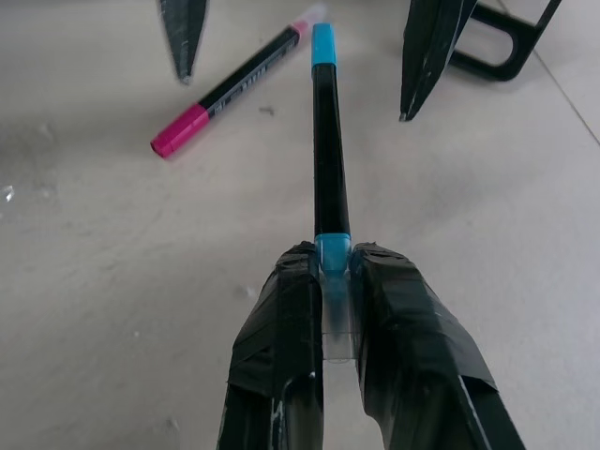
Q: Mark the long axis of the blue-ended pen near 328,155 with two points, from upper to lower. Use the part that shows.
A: 320,23 and 335,274
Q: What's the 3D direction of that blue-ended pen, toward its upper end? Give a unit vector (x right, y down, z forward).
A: (-0.01, -0.87, 0.50)
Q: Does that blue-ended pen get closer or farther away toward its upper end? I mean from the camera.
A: farther away
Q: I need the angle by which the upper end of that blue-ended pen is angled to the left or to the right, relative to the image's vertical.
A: to the left by 4°
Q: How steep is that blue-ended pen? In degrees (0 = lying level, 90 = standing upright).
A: 8°
